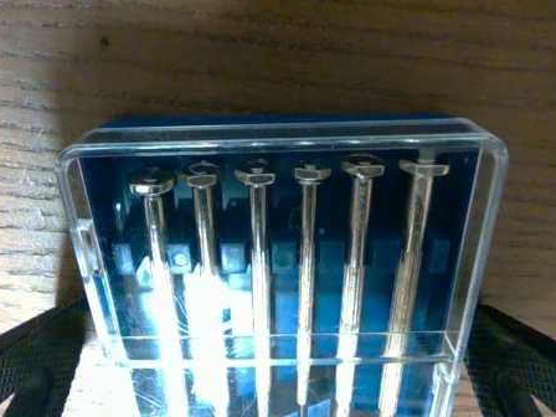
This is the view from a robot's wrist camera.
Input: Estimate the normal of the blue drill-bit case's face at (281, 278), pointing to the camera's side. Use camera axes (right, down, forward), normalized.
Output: x=0.02, y=0.41, z=-0.91
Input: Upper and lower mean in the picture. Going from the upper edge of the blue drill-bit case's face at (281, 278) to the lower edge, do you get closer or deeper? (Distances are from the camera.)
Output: Deeper
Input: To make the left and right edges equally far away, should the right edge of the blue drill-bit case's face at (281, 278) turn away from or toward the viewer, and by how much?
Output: Turn it toward the viewer by 2°
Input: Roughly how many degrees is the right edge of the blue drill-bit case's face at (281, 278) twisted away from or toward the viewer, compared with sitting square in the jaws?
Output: 0°
